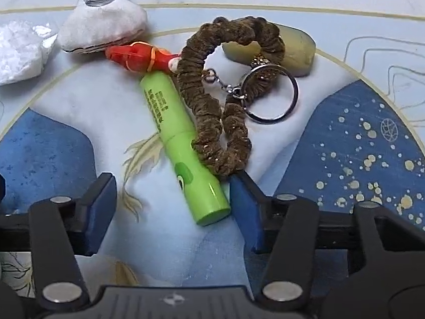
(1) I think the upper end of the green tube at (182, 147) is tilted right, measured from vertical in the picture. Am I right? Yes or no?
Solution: no
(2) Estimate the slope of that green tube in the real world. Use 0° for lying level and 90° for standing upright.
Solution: 2 deg
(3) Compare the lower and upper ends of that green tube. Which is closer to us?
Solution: the lower end
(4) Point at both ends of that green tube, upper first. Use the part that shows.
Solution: (151, 72) and (214, 222)
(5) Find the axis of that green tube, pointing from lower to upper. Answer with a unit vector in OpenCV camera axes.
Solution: x=-0.38, y=-0.83, z=0.42
